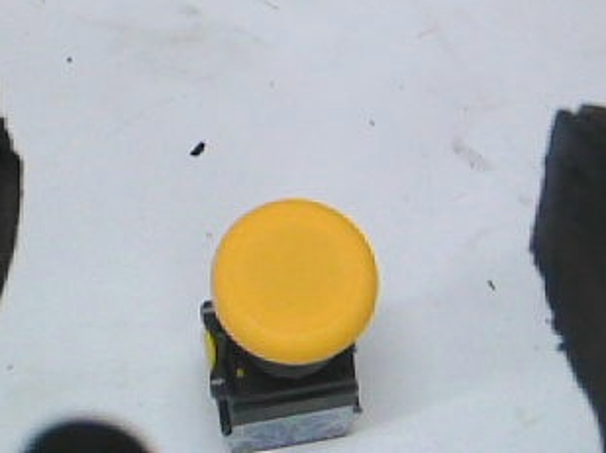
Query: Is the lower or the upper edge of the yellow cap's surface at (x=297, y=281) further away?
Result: The upper edge.
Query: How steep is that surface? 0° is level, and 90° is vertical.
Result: 2°.
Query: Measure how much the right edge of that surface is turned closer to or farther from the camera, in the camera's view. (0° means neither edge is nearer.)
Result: 2° farther from the camera.
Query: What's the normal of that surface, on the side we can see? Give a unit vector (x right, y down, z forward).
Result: (0.04, -0.43, -0.90)
